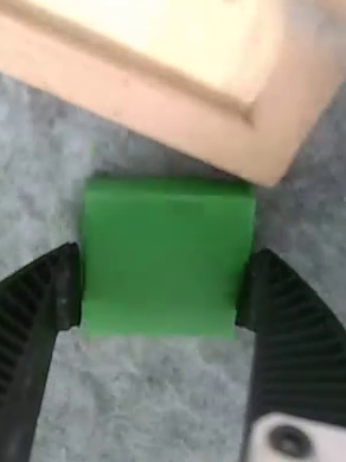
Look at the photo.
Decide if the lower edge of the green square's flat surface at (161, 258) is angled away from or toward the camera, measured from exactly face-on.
away
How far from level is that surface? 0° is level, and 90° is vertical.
2 degrees
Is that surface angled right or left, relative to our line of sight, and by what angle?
3 degrees right
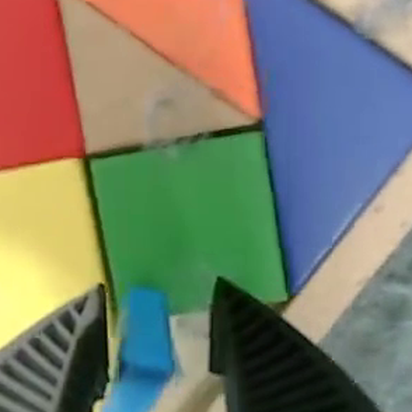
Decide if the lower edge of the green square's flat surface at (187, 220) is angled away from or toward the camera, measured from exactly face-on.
away
